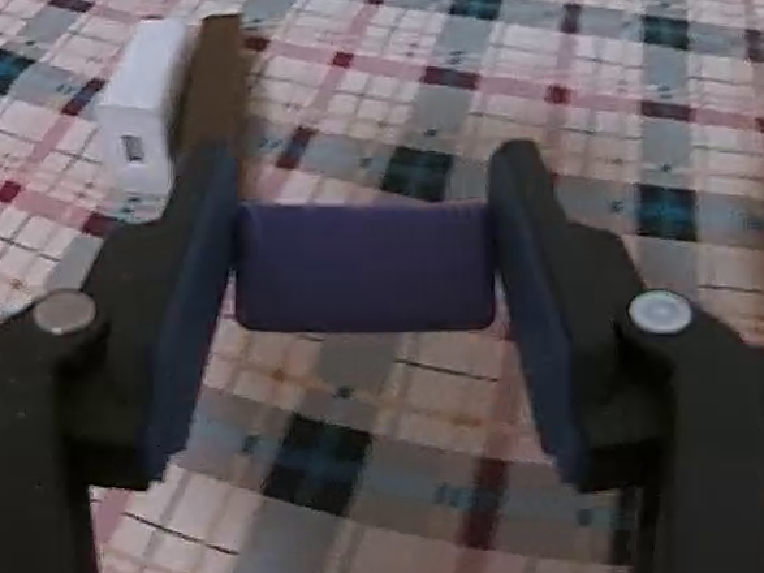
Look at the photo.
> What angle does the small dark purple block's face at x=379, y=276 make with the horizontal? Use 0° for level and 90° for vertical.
44°
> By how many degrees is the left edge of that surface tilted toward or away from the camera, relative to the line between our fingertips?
7° toward
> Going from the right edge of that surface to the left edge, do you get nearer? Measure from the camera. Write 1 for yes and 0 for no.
1
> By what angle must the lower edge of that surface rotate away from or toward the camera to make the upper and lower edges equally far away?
turn it 6° toward the camera
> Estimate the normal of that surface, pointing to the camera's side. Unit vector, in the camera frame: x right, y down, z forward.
x=0.16, y=0.12, z=-0.98
